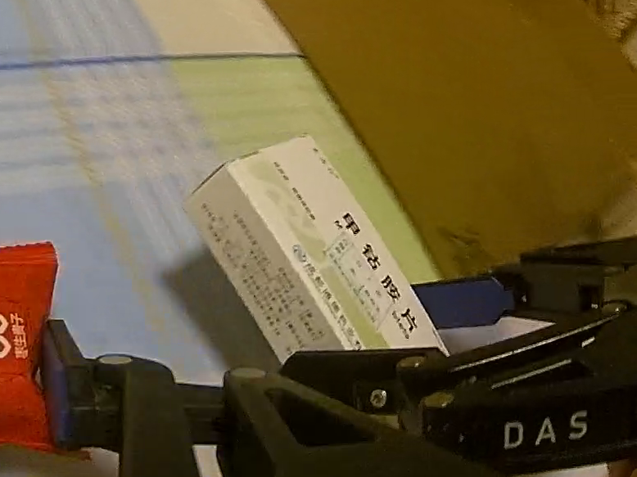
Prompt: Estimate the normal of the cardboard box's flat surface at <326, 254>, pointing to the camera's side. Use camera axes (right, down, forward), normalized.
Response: (0.70, -0.47, -0.54)

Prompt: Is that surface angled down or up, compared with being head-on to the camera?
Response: Up

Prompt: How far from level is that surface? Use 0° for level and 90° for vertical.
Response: 10°

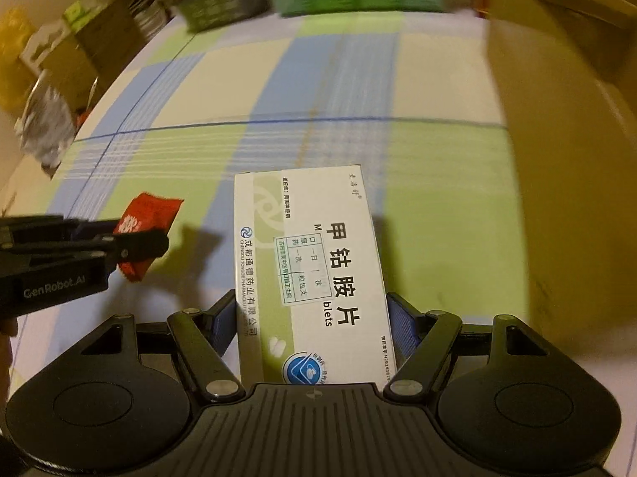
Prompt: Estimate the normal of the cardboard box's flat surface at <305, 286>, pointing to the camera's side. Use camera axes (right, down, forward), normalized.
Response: (0.07, -0.37, -0.93)

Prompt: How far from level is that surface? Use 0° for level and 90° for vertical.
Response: 15°

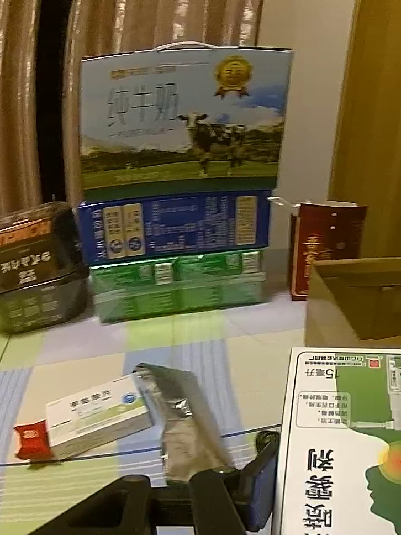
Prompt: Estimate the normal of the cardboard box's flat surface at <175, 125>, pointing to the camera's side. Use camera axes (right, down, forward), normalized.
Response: (0.04, 0.46, -0.89)

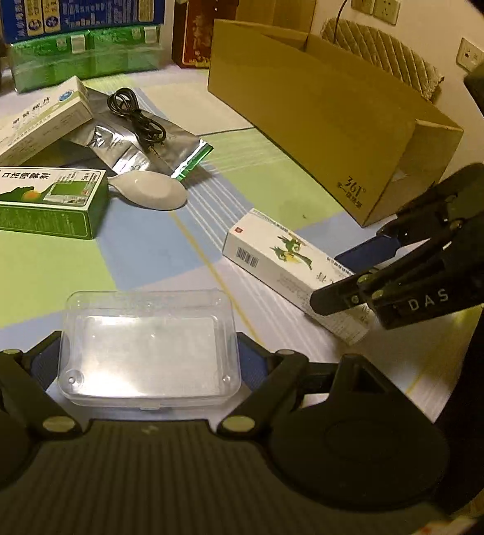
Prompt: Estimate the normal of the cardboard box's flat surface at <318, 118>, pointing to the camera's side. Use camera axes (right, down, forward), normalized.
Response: (-0.83, 0.31, -0.47)

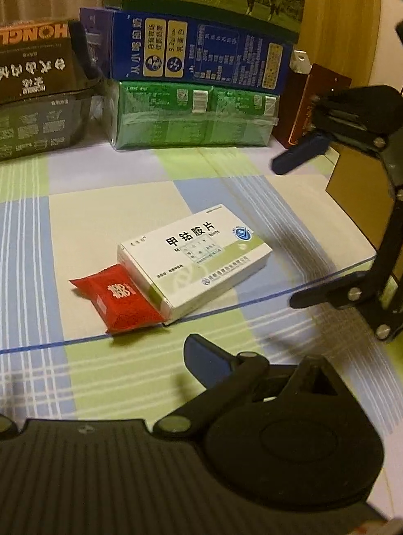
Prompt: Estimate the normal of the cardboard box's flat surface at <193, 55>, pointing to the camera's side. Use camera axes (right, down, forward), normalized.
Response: (0.40, 0.75, -0.52)

